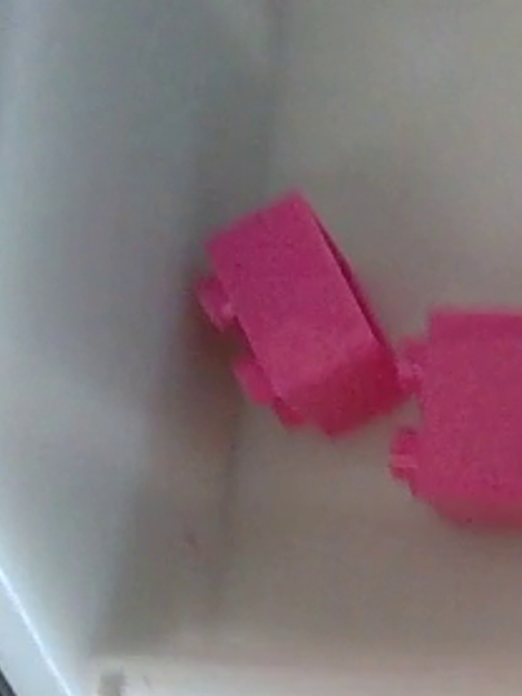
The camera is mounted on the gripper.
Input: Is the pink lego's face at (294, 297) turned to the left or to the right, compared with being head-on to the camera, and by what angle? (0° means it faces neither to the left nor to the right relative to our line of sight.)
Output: Left by 19 degrees.
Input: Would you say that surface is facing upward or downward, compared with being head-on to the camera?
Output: Up.
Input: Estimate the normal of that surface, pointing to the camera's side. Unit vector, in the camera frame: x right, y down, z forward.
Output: [-0.33, -0.33, -0.88]
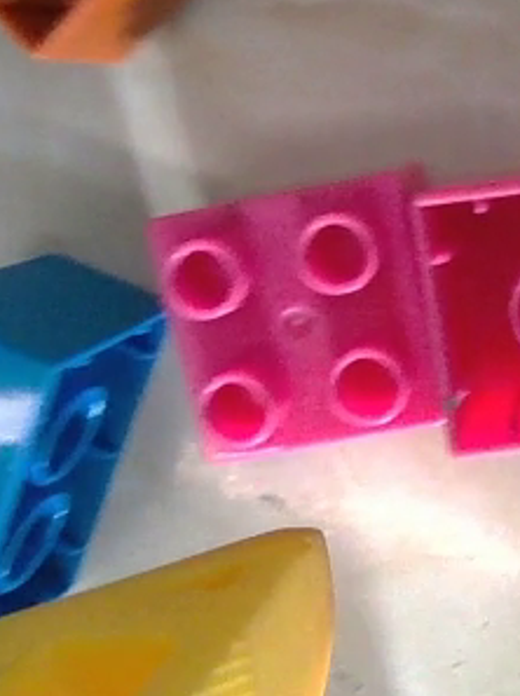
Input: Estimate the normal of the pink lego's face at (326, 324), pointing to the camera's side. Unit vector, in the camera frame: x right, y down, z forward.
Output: [-0.32, 0.21, -0.92]
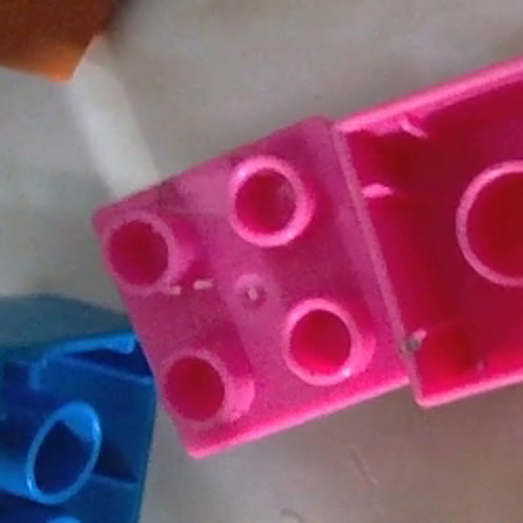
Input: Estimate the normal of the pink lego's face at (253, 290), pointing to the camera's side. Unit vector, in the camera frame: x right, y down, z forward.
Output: [-0.46, -0.01, -0.89]
